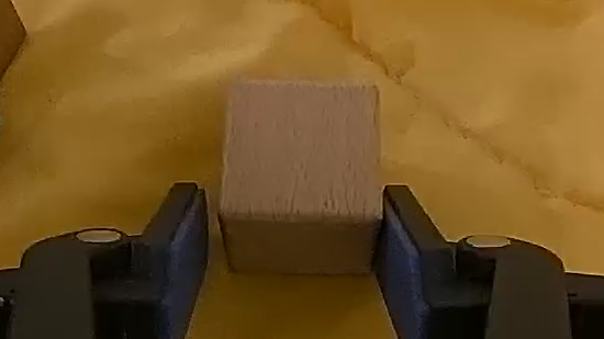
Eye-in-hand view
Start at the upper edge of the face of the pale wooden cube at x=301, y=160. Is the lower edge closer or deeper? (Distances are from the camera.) closer
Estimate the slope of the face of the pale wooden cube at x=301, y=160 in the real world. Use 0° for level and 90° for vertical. 1 degree
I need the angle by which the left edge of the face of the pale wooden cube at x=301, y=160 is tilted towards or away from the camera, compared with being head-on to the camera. 0 degrees
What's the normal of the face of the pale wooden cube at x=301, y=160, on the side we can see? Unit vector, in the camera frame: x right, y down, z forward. (0.00, -0.48, -0.88)
